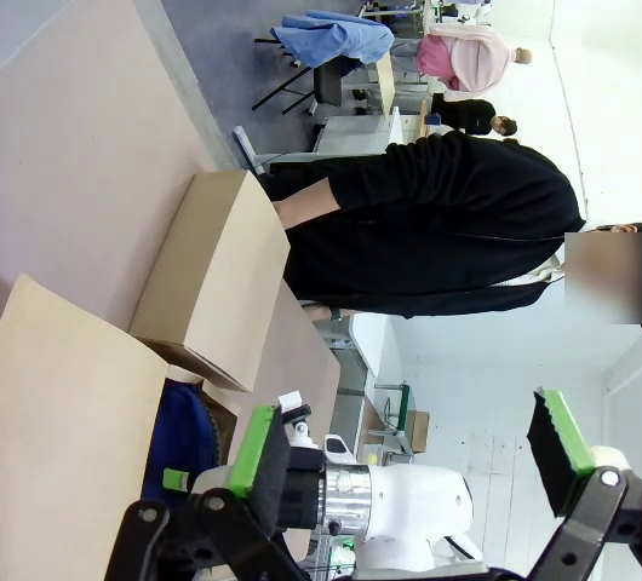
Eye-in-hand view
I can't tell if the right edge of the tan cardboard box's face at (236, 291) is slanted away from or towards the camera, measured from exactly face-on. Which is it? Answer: away from the camera
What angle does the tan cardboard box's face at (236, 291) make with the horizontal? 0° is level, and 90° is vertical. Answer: 3 degrees
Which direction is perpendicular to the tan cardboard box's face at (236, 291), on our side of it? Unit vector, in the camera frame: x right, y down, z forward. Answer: [0.93, 0.06, -0.35]
